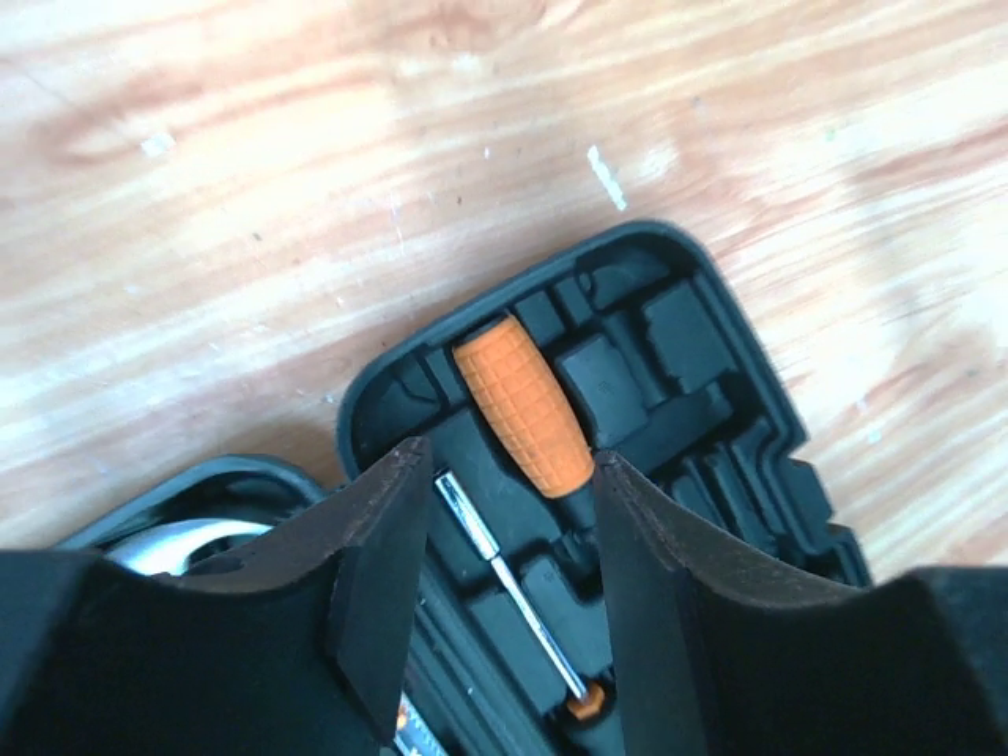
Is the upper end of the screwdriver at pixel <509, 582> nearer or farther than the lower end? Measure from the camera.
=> nearer
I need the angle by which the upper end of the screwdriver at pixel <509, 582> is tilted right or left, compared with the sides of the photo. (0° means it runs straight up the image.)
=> 33 degrees left
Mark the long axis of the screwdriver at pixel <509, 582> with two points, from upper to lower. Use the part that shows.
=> <440, 474> and <586, 702>
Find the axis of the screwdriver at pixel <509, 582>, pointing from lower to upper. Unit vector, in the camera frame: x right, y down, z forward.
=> x=-0.52, y=-0.85, z=-0.10
